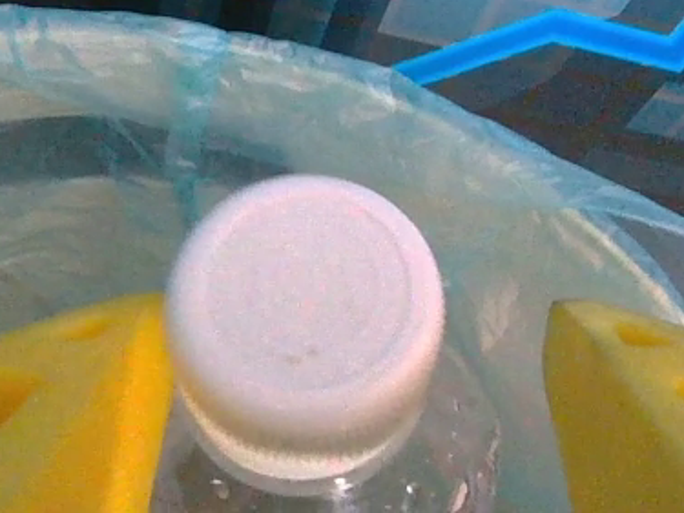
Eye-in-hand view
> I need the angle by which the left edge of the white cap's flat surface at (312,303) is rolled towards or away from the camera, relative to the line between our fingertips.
towards by 6 degrees
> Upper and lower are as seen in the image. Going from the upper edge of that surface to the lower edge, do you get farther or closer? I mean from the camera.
closer
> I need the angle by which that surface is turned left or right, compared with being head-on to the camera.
right by 2 degrees
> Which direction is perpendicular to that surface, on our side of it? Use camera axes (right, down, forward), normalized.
x=0.07, y=-0.40, z=-0.91
